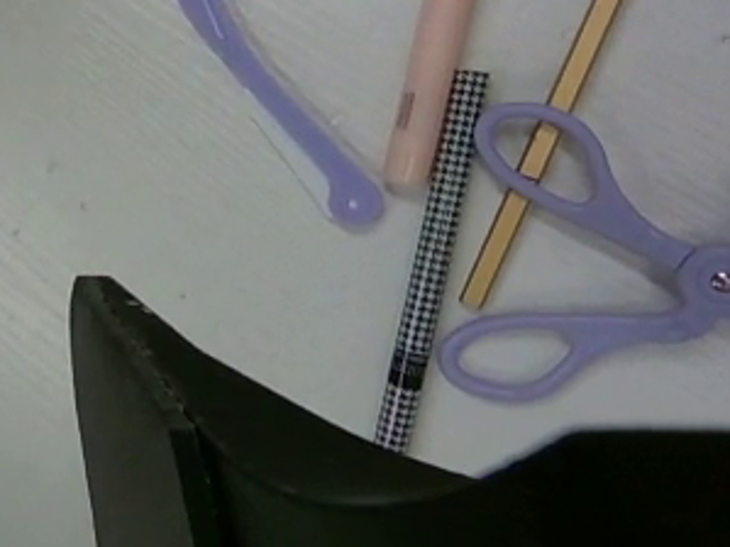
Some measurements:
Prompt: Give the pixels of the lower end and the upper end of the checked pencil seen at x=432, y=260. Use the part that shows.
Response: x=389, y=449 and x=473, y=70

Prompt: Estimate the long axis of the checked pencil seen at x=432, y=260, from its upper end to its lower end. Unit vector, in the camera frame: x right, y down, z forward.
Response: x=-0.22, y=0.97, z=0.12

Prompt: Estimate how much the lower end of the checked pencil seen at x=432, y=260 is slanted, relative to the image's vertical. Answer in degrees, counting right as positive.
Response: -13

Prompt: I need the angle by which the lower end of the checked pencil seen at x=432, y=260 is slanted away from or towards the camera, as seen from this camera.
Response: Away from the camera by 6°

